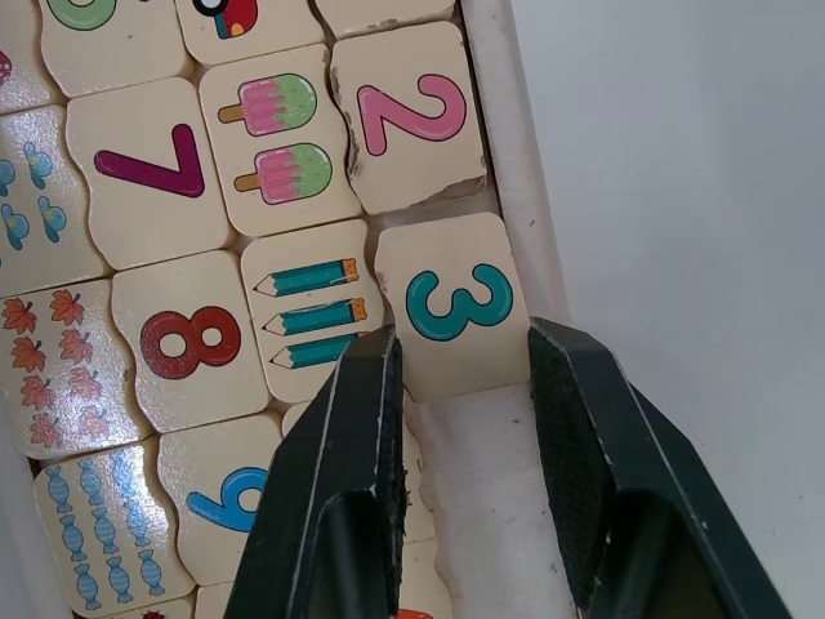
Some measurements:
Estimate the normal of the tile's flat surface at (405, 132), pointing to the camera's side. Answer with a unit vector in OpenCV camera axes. x=0.01, y=0.09, z=-1.00
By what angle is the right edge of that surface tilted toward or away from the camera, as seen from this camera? 0°.
